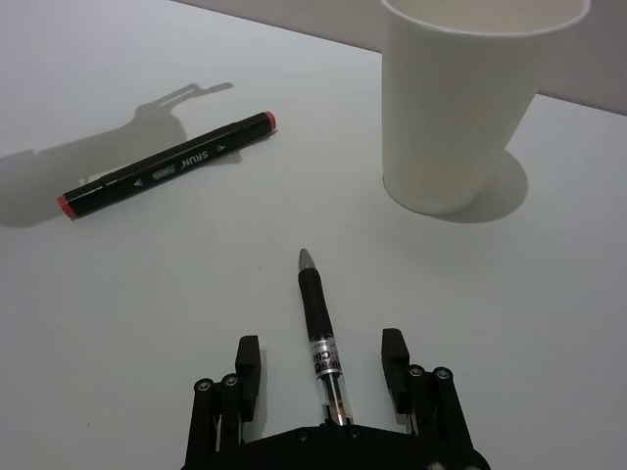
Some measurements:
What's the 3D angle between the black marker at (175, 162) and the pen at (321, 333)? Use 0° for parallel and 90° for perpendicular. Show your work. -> Ends: left (62, 210); right (275, 119)
Axis, right to left (right, down, forward): x=-0.81, y=0.46, z=-0.36
Other ends: upper (302, 249); lower (341, 426)
Other axis, lower to upper: x=-0.19, y=-0.77, z=0.61
Result: 65 deg
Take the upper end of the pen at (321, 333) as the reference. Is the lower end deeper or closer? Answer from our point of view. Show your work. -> Ends: lower (341, 426); upper (302, 249)
Axis, upper to lower (right, down, forward): x=0.19, y=0.77, z=-0.61
Result: Closer
